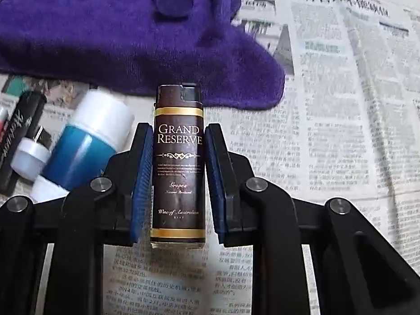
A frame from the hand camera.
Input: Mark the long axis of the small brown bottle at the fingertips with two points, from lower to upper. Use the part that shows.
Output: (178, 248) and (175, 83)
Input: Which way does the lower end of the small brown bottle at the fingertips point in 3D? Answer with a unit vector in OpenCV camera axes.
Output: x=0.07, y=0.97, z=-0.24
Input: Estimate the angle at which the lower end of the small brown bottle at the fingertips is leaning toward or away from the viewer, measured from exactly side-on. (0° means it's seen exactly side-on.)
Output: Toward by 14 degrees
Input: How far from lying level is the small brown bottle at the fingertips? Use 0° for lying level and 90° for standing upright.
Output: 5 degrees
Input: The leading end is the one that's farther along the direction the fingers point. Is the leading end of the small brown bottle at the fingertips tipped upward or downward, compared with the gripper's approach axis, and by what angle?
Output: Up by 41 degrees
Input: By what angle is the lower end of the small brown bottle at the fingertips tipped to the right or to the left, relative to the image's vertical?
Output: Right by 1 degree
